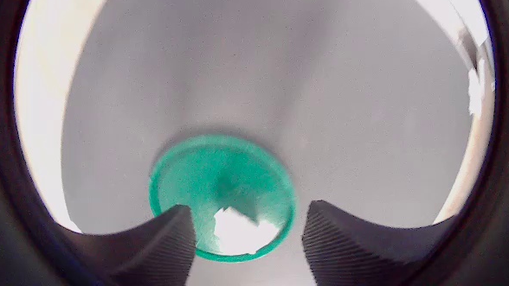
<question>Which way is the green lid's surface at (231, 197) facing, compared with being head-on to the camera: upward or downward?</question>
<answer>Down.</answer>
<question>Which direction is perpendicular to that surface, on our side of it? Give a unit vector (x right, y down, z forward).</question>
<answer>[0.03, 0.10, -0.99]</answer>
